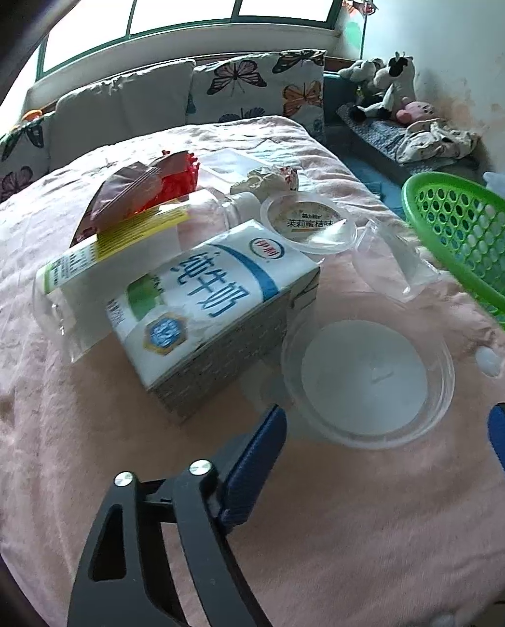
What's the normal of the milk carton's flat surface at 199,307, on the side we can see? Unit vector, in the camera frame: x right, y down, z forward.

x=-0.04, y=-0.65, z=-0.76

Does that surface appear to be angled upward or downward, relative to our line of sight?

Upward.

